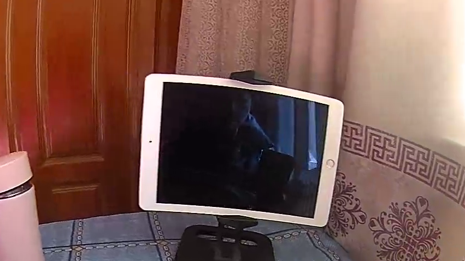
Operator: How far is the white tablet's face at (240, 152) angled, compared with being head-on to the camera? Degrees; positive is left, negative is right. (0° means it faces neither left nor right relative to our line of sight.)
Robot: -9
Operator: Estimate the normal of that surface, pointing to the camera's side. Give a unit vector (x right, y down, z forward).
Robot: [0.13, -0.02, -0.99]
